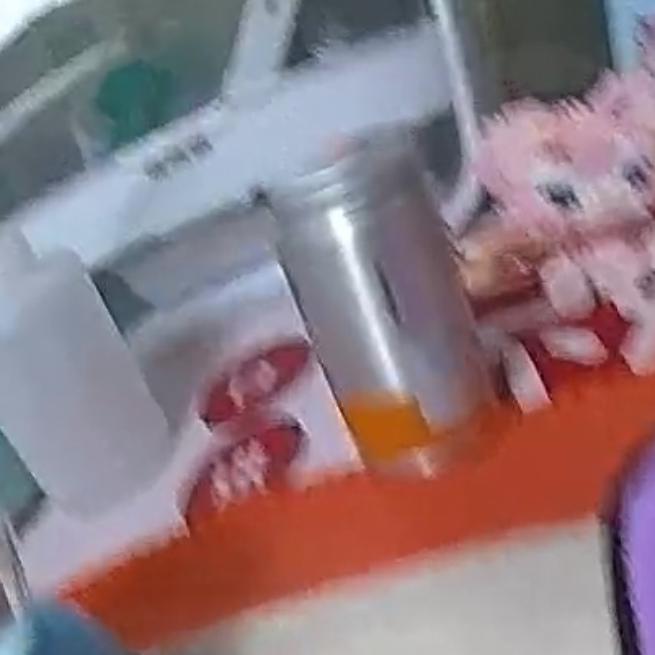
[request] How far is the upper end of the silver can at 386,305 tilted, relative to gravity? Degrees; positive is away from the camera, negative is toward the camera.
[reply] 9
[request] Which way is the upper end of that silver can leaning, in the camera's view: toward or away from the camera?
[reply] toward the camera
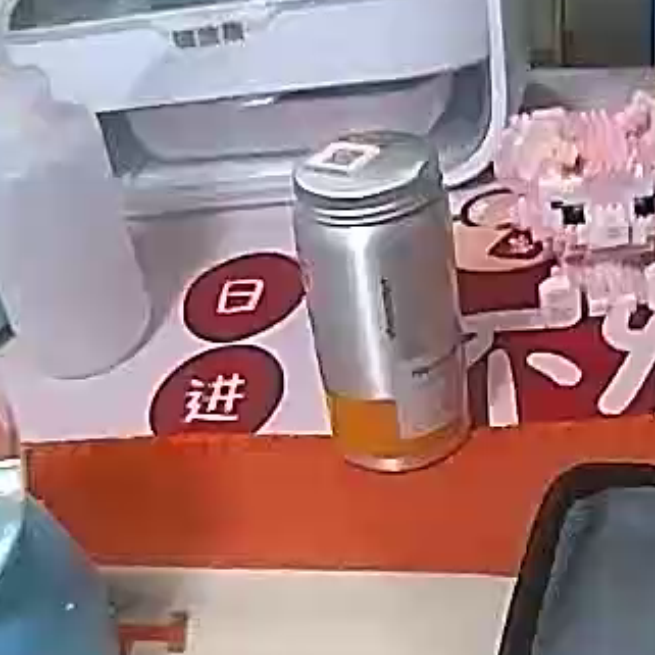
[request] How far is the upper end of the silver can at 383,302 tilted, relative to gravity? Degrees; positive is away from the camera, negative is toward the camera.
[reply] 8
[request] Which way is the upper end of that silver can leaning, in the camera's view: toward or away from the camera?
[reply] toward the camera
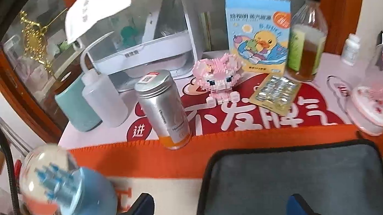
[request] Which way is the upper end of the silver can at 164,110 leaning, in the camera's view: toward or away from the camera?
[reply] toward the camera
